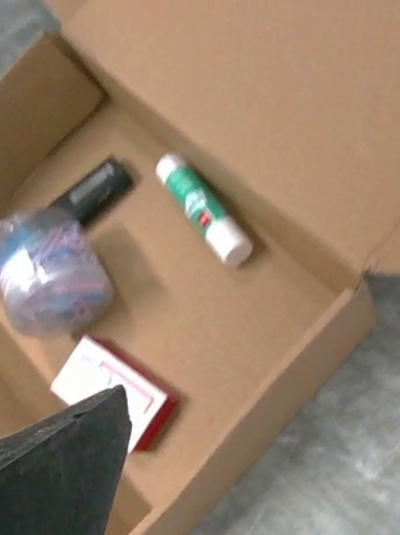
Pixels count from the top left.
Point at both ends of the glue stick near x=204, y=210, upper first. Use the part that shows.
x=163, y=157 and x=243, y=261
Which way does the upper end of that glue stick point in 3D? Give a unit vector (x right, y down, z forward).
[-0.51, -0.71, 0.49]
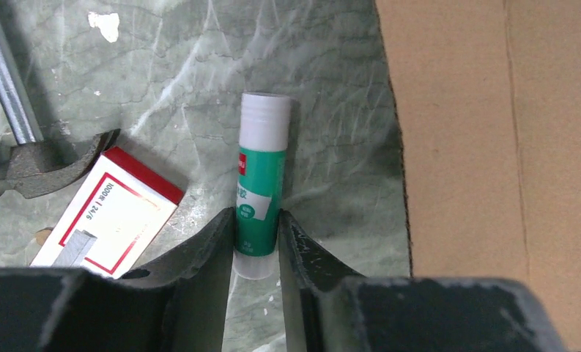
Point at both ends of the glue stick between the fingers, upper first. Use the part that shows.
x=269, y=93 and x=252, y=279
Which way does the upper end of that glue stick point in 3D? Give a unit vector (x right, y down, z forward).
[0.11, -0.95, -0.30]
